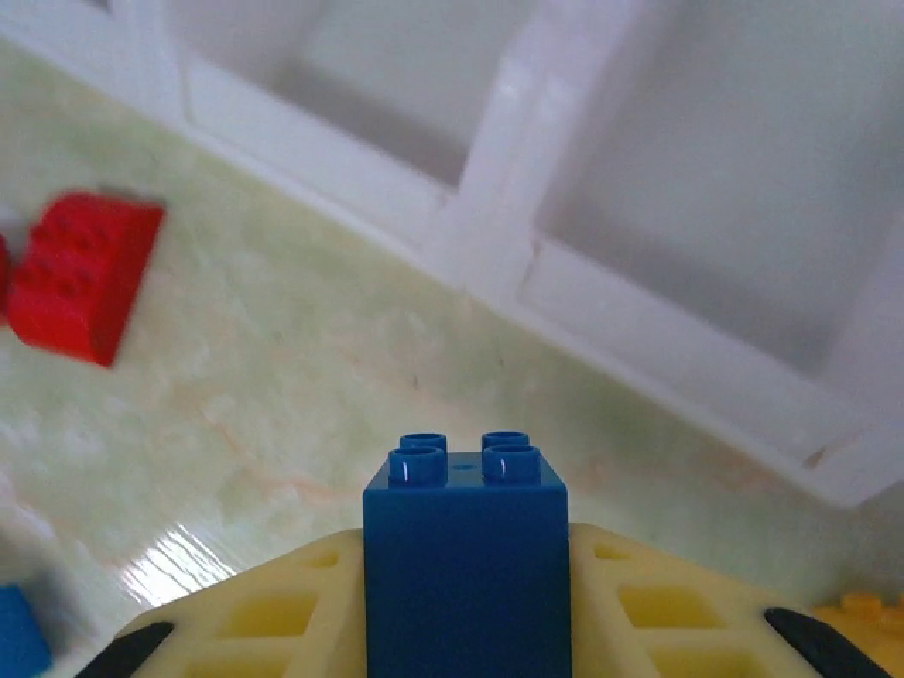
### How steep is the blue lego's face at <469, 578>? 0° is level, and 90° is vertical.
9 degrees

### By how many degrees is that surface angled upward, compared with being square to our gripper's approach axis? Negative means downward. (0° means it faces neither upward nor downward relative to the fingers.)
27

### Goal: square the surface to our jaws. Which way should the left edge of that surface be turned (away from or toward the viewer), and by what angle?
turn it 2 degrees away from the viewer

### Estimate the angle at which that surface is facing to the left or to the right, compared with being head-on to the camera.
3 degrees right

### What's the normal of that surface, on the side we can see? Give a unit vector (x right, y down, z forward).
x=0.01, y=-0.03, z=-1.00

